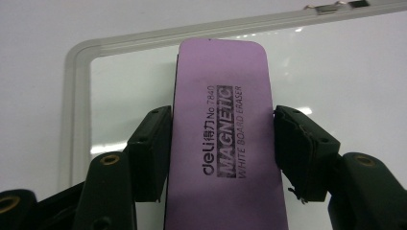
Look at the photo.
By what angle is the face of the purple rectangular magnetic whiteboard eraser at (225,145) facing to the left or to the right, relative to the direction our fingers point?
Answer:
3 degrees right.
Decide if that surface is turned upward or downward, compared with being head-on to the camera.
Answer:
Up.
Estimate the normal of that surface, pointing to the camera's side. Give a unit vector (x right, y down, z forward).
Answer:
[0.04, -0.40, -0.92]
